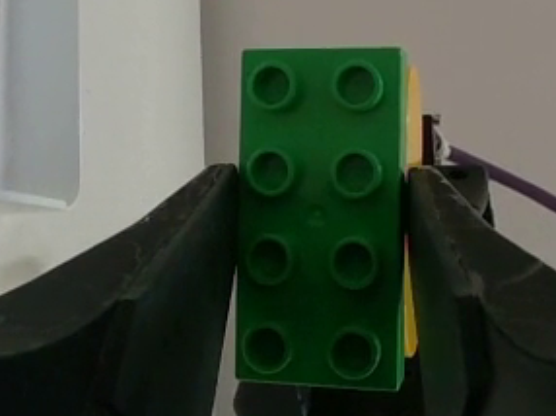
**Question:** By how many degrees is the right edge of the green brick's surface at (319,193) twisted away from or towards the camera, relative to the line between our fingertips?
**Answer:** Towards by 7°.

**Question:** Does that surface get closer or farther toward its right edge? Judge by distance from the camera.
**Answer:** Closer.

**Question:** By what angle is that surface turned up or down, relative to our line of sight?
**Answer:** Up by 1°.

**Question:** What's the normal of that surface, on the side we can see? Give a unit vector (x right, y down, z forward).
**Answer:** (-0.23, 0.01, -0.97)

